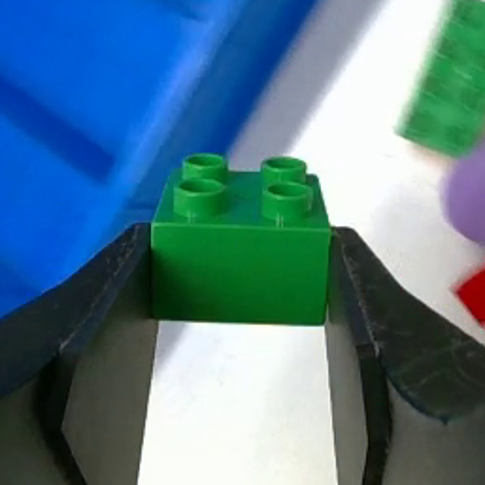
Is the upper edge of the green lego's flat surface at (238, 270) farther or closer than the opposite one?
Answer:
Closer
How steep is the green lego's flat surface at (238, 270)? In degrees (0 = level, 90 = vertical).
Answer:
26°
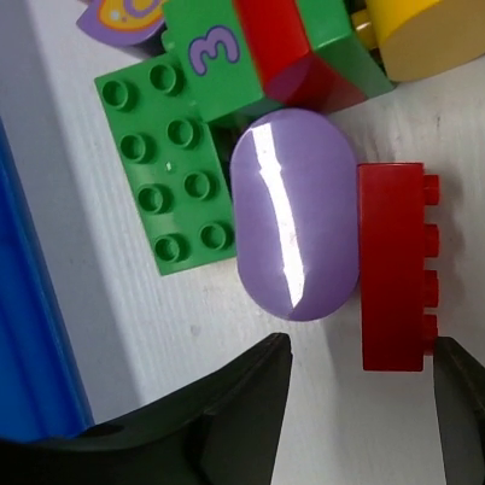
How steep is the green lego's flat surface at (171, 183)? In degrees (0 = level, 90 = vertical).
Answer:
3°
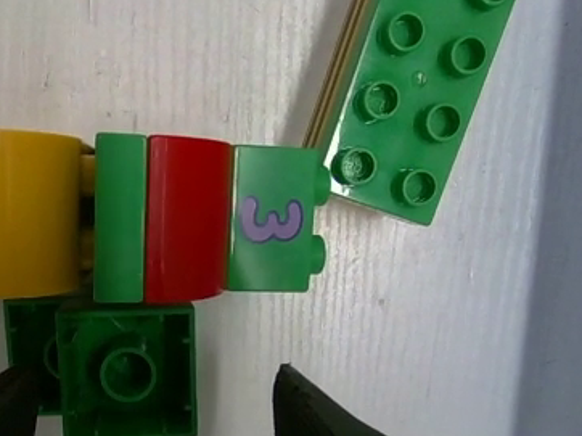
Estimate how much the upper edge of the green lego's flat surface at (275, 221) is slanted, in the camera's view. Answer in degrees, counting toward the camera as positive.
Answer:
4
